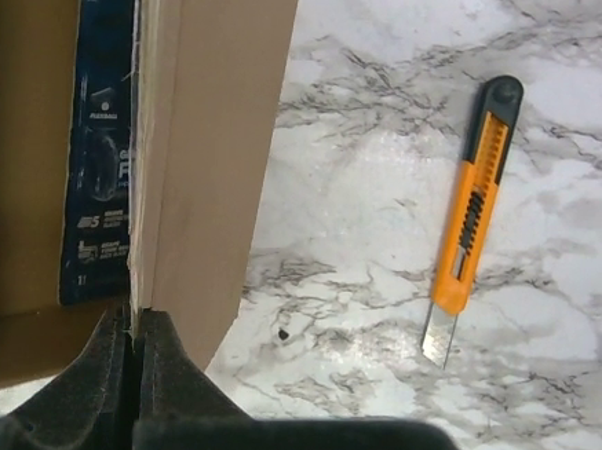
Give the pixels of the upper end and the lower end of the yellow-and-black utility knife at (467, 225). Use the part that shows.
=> (505, 76) and (432, 364)
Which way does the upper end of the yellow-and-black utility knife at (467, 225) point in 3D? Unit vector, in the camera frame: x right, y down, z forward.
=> [0.17, -0.98, -0.14]
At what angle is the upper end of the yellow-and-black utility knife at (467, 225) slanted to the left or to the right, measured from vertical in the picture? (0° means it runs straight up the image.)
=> 14 degrees to the right
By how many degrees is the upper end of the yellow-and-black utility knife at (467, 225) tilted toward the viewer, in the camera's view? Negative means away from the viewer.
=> 6
